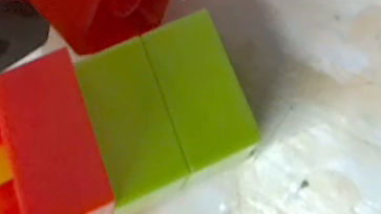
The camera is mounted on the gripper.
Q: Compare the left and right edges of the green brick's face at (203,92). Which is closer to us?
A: The left edge
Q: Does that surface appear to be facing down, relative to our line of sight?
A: No
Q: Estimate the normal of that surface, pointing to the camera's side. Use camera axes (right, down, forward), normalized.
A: [0.35, -0.29, -0.89]
